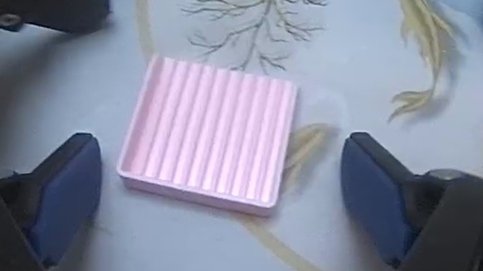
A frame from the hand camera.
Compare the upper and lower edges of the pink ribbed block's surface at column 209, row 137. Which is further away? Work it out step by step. Normal (right, down, forward): (0.04, -0.43, -0.90)
Result: The upper edge
